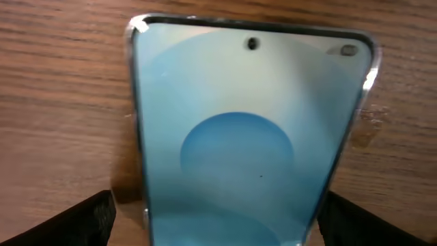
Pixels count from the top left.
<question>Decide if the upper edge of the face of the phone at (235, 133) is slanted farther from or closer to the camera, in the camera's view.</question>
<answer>closer to the camera</answer>
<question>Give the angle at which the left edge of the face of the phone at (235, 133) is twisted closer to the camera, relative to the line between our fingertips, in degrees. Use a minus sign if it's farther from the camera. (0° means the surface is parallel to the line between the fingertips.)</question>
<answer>1</answer>
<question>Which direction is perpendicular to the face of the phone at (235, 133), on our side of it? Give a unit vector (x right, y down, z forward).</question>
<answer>x=0.01, y=0.41, z=-0.91</answer>
